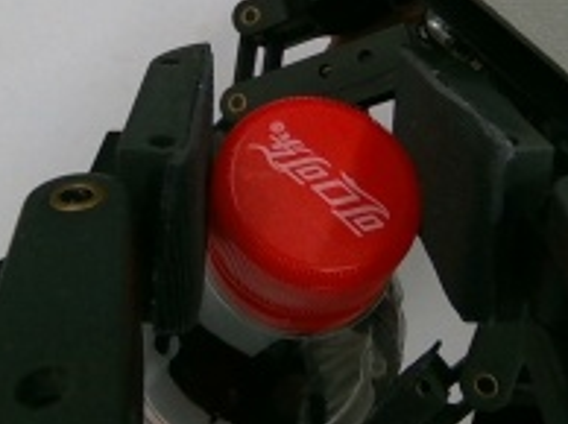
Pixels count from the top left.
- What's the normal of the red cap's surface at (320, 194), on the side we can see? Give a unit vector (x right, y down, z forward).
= [0.17, -0.43, -0.89]
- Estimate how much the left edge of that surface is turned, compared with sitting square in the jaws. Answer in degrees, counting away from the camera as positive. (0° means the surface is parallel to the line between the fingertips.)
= -8
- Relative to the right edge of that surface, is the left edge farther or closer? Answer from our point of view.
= Closer.
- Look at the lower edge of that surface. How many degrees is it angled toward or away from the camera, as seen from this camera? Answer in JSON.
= {"direction": "toward", "degrees": 28}
